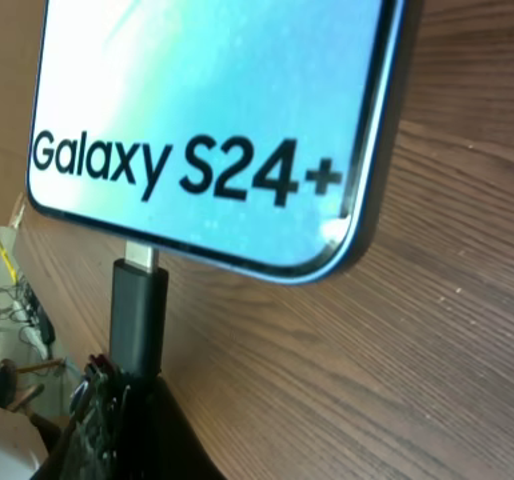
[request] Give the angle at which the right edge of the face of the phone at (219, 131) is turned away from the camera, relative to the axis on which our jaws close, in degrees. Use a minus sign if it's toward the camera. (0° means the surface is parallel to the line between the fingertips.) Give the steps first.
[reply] Normal (right, down, forward): (-0.49, -0.02, -0.87)
Line between the fingertips: (0.97, 0.01, 0.25)
Result: -44
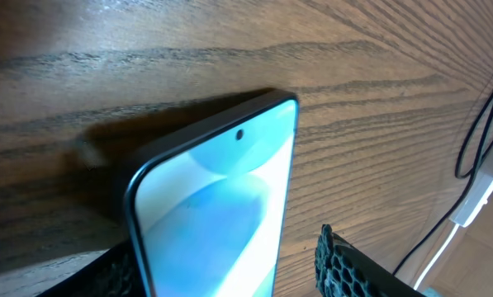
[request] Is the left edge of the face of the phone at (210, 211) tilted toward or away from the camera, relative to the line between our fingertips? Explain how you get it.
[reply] Normal (right, down, forward): (0.70, 0.34, -0.63)
Line between the fingertips: (1.00, 0.01, 0.02)
Result: Toward
